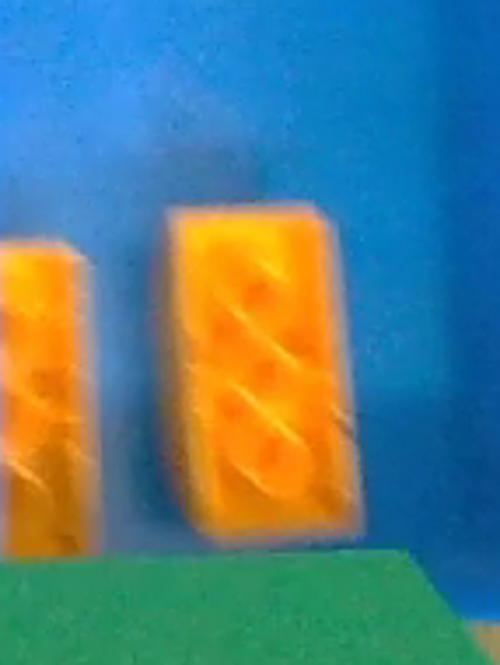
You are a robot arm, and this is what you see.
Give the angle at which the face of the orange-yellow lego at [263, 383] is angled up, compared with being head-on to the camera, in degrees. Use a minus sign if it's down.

1

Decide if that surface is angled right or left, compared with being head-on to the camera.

Right.

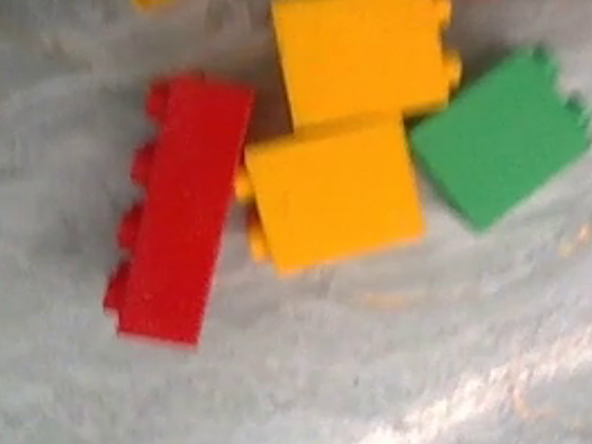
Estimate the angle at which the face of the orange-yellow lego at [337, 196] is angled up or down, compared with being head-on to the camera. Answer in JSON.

{"direction": "down", "degrees": 10}

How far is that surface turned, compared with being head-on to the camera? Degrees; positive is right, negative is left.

6

